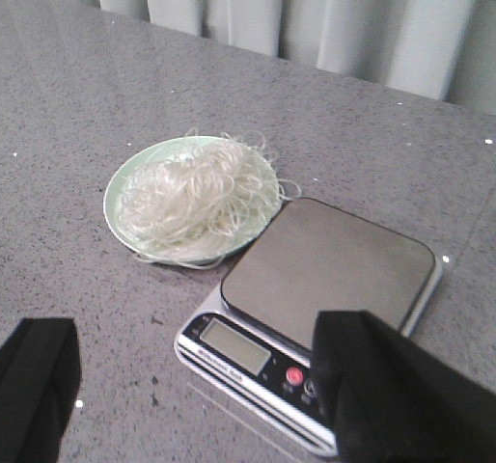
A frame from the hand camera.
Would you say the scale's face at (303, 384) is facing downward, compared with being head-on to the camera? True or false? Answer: false
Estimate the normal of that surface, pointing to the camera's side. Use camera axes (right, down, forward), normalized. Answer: [-0.08, -0.57, -0.82]
